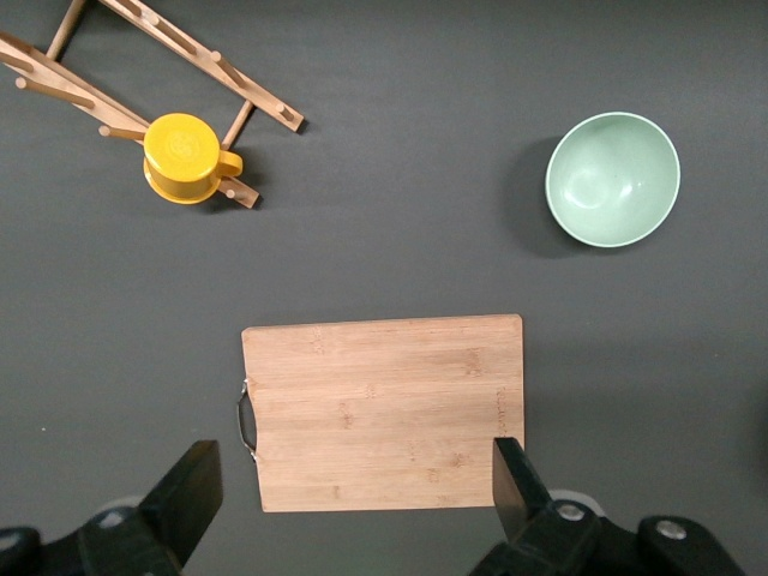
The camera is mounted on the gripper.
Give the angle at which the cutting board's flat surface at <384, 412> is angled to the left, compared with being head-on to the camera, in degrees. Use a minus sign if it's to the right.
4
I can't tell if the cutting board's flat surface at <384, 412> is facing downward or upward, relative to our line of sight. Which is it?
Down.
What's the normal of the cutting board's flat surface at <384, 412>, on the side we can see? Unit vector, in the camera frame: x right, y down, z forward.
(-0.06, 0.14, -0.99)
